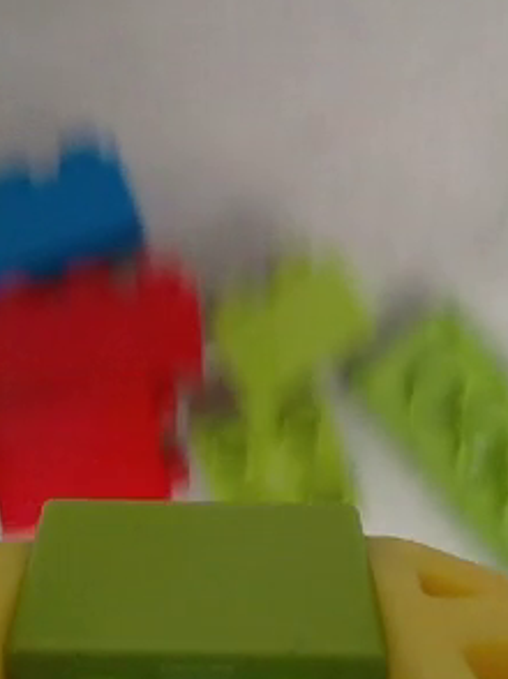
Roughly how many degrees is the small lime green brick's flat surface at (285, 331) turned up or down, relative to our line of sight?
0°

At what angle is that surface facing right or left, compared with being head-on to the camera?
right by 3°

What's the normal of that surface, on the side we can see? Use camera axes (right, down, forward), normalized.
x=0.03, y=0.00, z=-1.00

